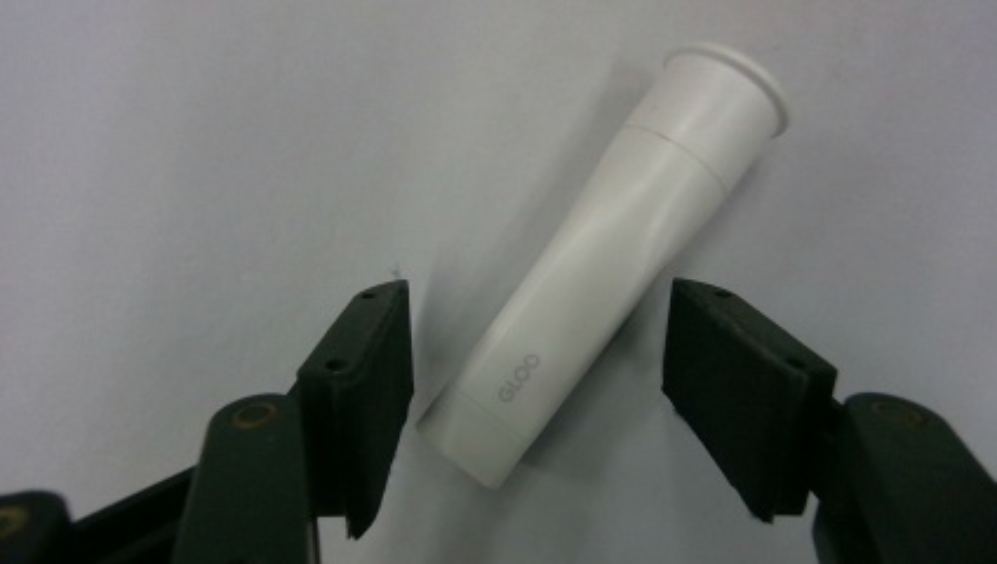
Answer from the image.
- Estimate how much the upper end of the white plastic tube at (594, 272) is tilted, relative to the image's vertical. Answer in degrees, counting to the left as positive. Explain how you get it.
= Ends: upper (747, 57); lower (456, 463)
Result: -36
